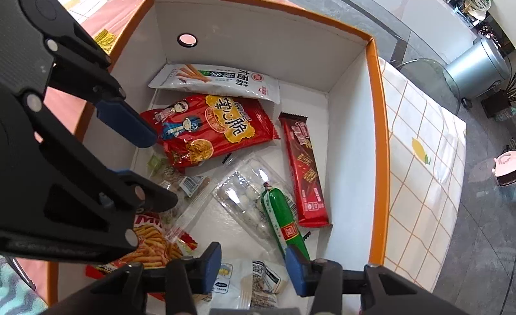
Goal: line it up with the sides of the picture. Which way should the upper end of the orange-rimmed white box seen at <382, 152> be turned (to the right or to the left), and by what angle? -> Turn it to the right by 2 degrees
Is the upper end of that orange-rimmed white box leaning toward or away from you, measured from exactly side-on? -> Away from me
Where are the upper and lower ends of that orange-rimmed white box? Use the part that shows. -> <368, 40> and <376, 265>
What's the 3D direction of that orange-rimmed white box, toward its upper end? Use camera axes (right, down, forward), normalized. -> (0.13, -0.94, 0.32)
